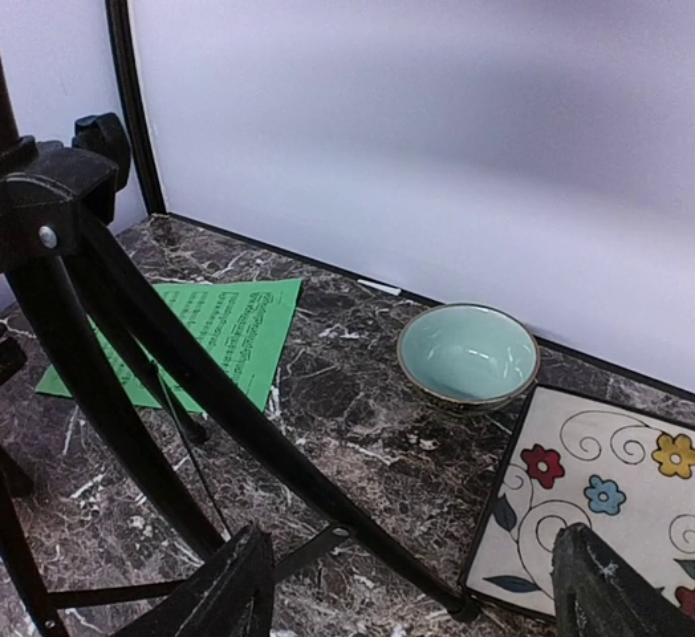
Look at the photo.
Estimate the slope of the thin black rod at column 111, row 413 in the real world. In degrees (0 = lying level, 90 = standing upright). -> 66°
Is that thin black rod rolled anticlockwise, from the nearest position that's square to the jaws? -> yes
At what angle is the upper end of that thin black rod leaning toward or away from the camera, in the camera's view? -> 17° toward
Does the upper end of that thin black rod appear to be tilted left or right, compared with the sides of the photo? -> left
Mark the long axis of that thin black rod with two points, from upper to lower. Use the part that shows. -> column 29, row 260 and column 215, row 551
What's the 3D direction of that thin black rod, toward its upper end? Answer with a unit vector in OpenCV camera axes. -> x=-0.37, y=-0.87, z=-0.32
